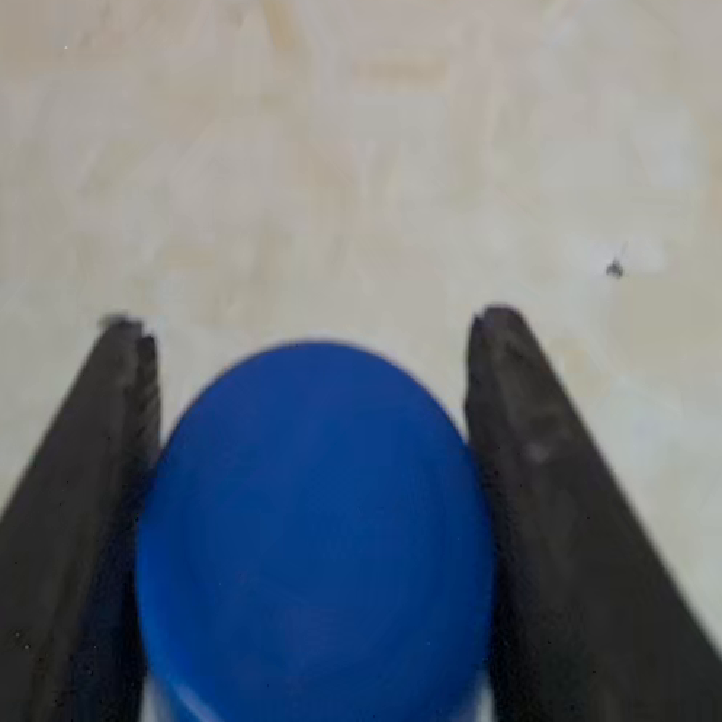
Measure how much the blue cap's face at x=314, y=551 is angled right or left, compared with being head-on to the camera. 3° left
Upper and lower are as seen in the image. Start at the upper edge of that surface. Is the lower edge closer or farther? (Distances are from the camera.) closer
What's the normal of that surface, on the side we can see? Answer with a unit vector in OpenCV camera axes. x=-0.01, y=-0.38, z=-0.92
